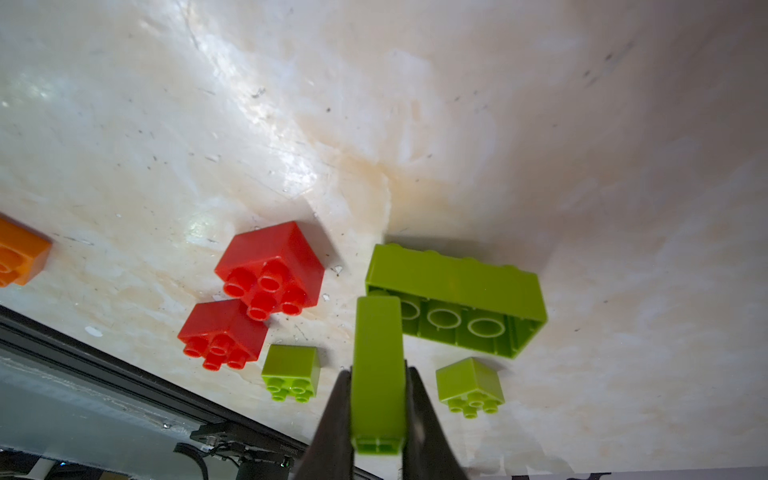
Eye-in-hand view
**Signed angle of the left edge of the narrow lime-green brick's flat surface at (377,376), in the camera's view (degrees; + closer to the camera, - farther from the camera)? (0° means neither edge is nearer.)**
4

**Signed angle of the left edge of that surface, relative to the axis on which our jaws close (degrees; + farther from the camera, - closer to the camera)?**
-3

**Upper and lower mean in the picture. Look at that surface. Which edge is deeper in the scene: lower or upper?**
The upper edge

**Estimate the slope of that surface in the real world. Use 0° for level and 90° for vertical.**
86 degrees

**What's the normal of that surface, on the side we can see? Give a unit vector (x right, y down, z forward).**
[0.09, -0.68, -0.73]

